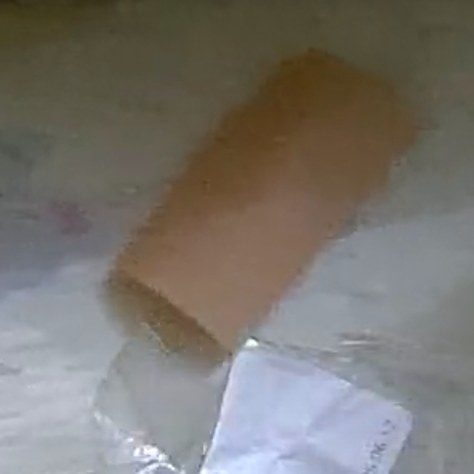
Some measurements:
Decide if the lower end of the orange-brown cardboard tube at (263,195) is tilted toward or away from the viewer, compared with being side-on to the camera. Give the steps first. Ends: lower (153,323); upper (373,68)
Axis, upper to lower (right, down, forward): (-0.62, 0.73, -0.29)
Result: Toward
